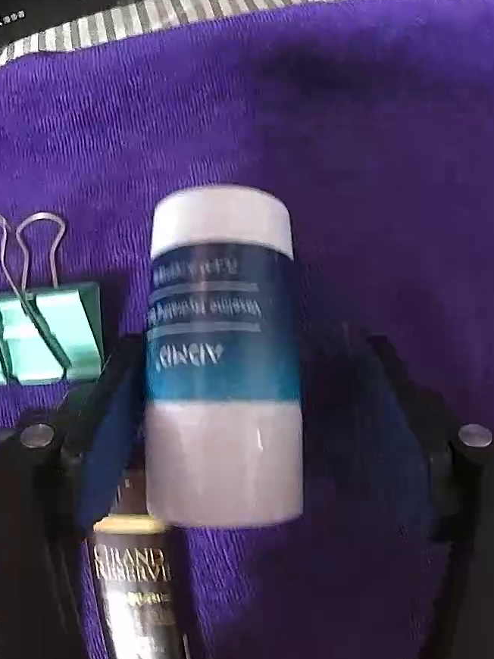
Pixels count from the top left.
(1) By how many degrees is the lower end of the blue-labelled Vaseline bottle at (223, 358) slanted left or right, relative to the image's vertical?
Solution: 2 degrees right
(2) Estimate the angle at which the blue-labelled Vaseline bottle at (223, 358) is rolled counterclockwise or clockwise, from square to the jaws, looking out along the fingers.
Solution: 4 degrees counterclockwise
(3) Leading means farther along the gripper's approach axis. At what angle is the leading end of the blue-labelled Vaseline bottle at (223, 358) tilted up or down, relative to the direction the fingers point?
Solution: 51 degrees up
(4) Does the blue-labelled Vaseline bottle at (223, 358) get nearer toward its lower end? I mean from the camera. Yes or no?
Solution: yes
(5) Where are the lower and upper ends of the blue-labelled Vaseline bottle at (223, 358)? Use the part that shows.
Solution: (231, 529) and (218, 185)
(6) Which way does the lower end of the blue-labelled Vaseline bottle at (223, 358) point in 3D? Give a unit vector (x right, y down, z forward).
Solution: (0.04, 0.98, -0.19)
